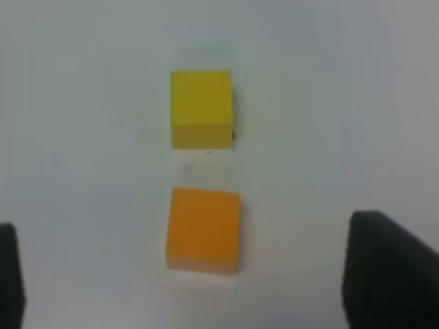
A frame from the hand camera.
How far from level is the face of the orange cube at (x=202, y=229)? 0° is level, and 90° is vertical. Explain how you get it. Normal (right, down, forward): (0.06, -0.35, -0.93)
Up: (0.05, -0.40, -0.92)
Result: 3°.
